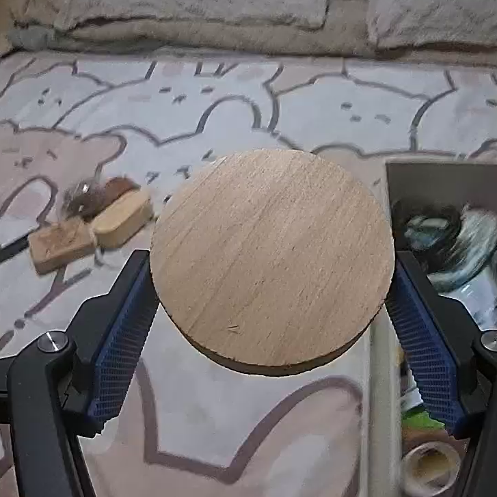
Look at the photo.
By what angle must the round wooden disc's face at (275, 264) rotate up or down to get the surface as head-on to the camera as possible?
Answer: turn it 23 deg down
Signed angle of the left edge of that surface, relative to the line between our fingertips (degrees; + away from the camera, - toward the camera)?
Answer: 1
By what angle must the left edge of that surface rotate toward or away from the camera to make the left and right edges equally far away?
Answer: 0 deg
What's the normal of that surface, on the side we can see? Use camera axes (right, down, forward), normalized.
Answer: (-0.06, -0.42, -0.91)
